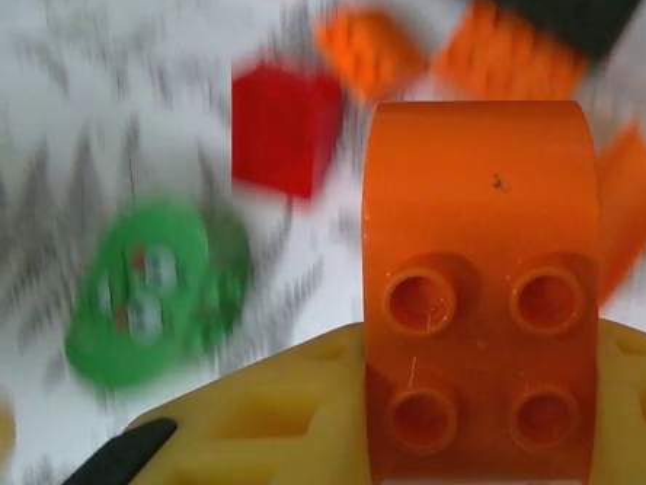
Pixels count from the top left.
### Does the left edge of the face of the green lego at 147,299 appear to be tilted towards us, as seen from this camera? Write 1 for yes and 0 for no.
0

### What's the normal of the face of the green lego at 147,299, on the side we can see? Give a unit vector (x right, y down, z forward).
x=-0.29, y=-0.03, z=-0.96

